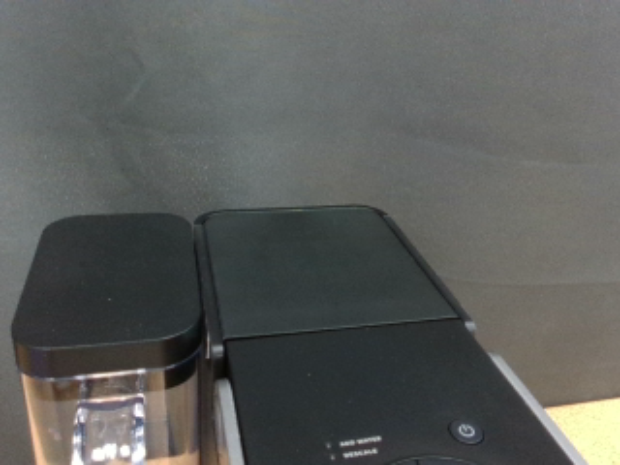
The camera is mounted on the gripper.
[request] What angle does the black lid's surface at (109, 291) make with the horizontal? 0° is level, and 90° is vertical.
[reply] 1°
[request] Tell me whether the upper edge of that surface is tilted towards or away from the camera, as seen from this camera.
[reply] Away
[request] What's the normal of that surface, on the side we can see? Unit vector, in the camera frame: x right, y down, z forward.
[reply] (0.07, -0.88, -0.47)
